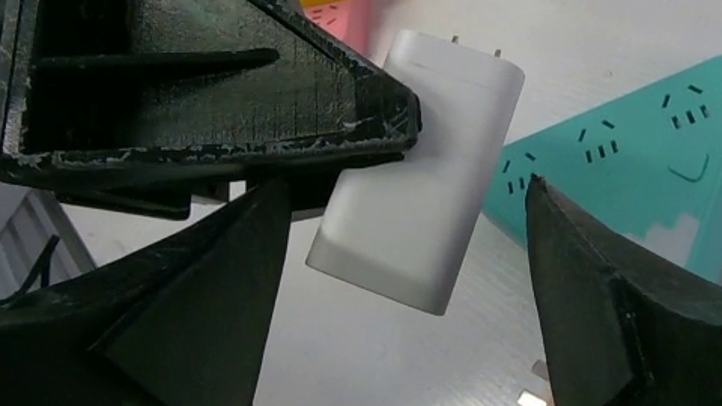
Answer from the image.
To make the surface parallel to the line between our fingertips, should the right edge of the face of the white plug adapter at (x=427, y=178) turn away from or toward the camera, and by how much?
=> Turn it 1° toward the camera.
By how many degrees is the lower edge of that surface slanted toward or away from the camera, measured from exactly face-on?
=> 8° toward.
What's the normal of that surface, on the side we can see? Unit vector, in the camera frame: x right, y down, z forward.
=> [-0.11, -0.10, -0.99]
